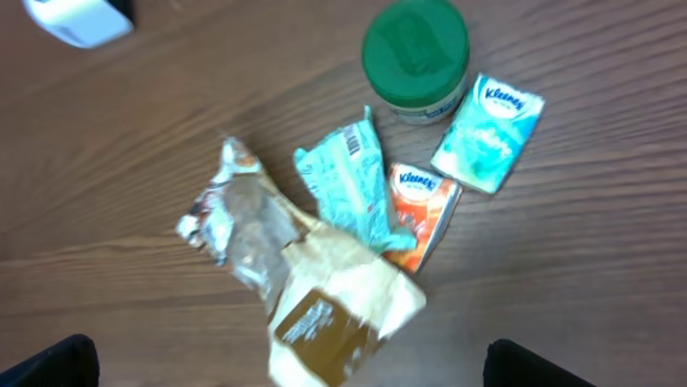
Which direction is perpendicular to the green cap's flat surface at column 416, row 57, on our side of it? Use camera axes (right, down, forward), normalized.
(-0.26, 0.00, -0.96)
